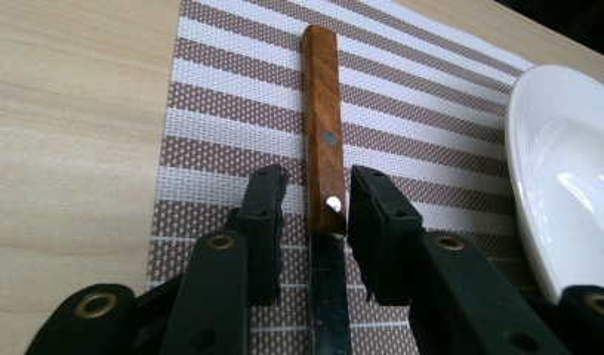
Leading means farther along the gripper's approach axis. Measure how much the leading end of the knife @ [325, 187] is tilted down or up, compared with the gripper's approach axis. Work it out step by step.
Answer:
Ends: upper [320, 25]; lower [329, 354]
Axis, lower to upper (right, down, forward): x=0.00, y=-0.92, z=0.39
Fingers: x=-0.03, y=-0.32, z=0.95
Result: up by 48°
